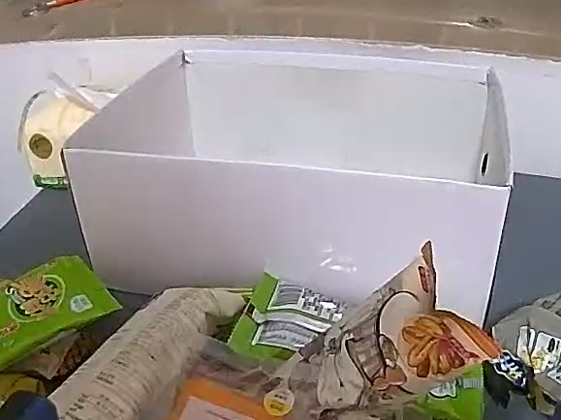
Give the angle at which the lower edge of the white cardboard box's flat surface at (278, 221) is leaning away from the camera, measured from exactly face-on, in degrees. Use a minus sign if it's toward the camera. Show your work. Normal (right, down, forward): [-0.27, 0.54, -0.80]
Result: 35
